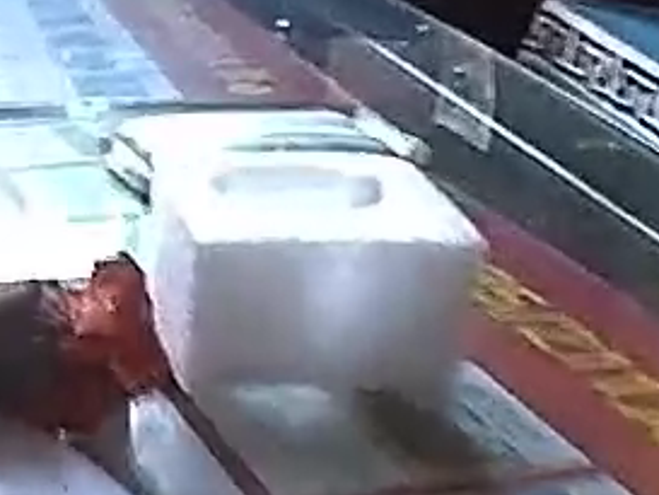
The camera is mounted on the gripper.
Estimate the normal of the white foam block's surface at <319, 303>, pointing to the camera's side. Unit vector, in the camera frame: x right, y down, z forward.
x=0.21, y=0.25, z=-0.94
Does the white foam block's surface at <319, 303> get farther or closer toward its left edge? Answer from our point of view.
Closer.
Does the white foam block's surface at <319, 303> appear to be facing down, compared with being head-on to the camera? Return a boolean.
True
